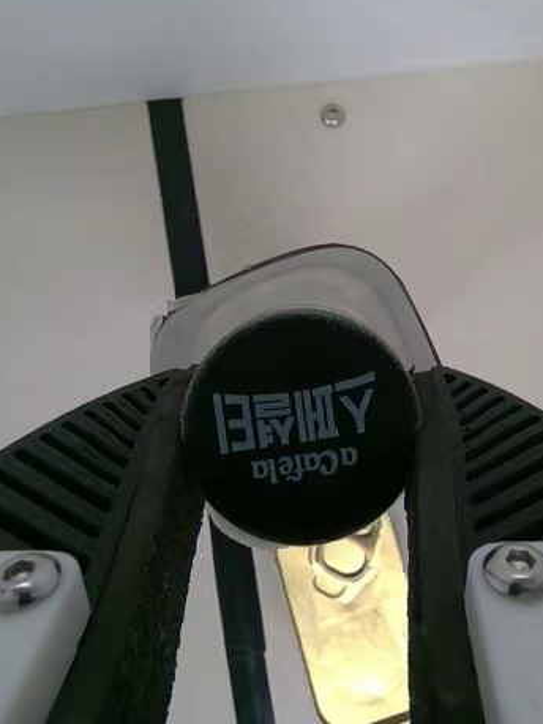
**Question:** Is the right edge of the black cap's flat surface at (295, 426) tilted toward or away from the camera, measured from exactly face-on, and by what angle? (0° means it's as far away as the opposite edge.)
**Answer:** 1° toward the camera

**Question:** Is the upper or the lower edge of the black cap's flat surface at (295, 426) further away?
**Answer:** the lower edge

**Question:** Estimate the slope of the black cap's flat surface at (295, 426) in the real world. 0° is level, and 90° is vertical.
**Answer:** 12°

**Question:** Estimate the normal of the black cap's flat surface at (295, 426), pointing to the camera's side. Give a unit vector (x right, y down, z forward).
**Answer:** (-0.06, 0.14, -0.99)

